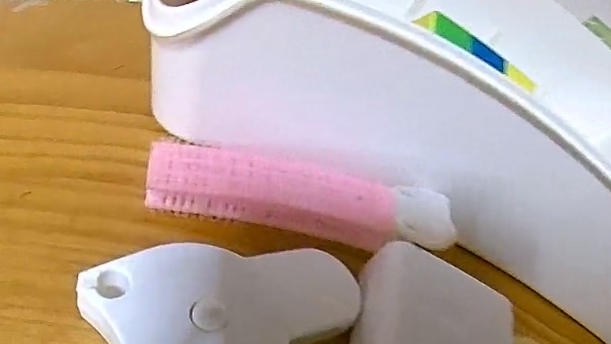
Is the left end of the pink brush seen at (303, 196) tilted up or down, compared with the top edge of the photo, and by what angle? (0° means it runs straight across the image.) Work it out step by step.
Ends: left (146, 178); right (456, 238)
Result: 11° up

